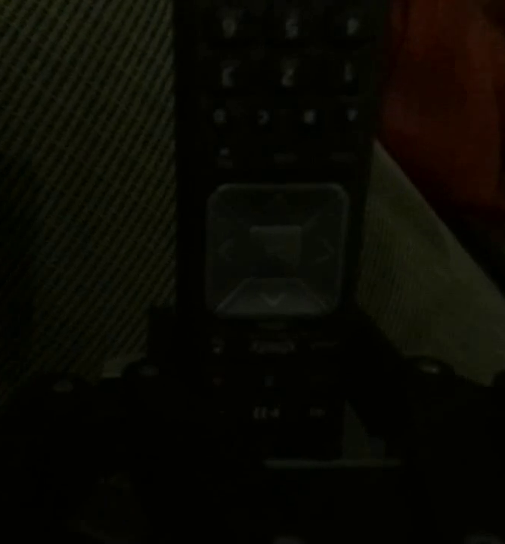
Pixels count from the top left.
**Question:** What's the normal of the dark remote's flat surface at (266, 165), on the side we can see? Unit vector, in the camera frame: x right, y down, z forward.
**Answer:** (0.20, 0.27, -0.94)

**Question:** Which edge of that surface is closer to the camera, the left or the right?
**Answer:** the left edge

